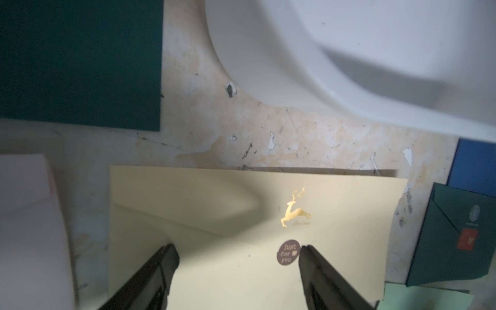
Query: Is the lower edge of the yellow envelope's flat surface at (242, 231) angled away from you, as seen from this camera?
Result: Yes.
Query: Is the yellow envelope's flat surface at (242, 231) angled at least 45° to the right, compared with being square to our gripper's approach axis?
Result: No.
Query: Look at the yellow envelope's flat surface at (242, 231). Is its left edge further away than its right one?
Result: No.
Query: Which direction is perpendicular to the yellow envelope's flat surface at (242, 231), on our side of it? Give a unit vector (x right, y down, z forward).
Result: x=0.37, y=0.12, z=-0.92
